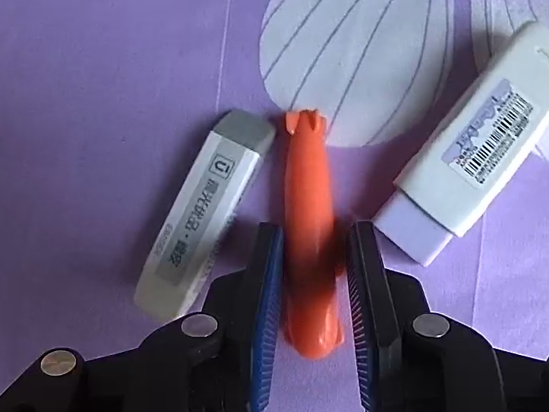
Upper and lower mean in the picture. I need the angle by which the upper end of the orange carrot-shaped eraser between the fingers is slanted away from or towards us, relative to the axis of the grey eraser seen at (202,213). 3° away
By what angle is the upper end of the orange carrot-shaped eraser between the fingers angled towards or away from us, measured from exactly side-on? 4° away
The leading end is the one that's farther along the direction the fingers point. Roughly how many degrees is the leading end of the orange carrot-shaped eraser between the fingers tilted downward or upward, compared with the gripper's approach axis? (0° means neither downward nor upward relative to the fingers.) 57° up
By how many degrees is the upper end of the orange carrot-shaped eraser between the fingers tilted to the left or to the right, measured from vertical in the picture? 3° left
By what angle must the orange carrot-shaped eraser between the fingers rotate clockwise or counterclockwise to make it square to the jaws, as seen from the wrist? Turn it 4° CW
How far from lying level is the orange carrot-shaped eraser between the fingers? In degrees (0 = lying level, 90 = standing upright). 1°
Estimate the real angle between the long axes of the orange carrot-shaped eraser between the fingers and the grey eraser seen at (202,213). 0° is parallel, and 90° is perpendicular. 27°
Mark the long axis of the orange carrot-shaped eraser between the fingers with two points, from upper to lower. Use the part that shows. (303,109) and (315,359)
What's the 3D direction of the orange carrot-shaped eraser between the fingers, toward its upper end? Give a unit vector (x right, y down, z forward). [-0.03, -0.99, 0.13]
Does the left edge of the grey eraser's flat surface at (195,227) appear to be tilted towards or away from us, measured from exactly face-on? Away
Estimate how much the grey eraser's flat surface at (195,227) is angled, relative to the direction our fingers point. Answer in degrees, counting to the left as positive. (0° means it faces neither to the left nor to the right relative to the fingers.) 2
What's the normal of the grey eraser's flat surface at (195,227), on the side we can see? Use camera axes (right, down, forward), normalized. [-0.12, -0.07, -0.99]
